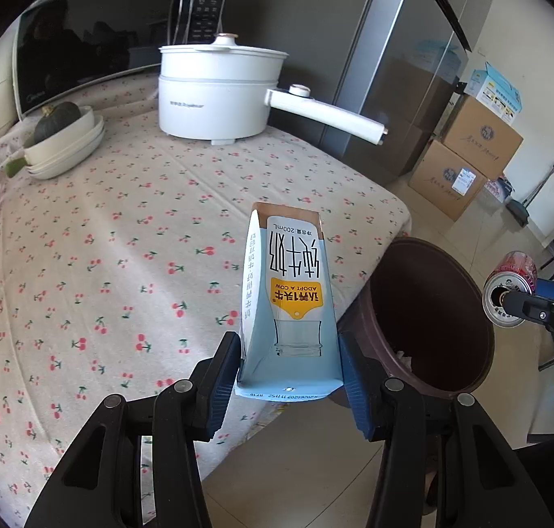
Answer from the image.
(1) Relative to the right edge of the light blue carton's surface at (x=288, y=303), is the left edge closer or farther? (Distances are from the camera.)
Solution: Closer.
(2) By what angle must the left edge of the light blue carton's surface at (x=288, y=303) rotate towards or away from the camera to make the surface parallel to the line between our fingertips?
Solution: Turn it away from the camera by 14°.
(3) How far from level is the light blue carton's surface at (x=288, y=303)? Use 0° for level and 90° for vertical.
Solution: 5°.
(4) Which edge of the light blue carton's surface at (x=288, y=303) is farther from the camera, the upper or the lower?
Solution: Upper.
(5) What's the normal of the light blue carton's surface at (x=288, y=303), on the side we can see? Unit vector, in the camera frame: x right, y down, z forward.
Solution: x=0.20, y=-0.53, z=-0.82
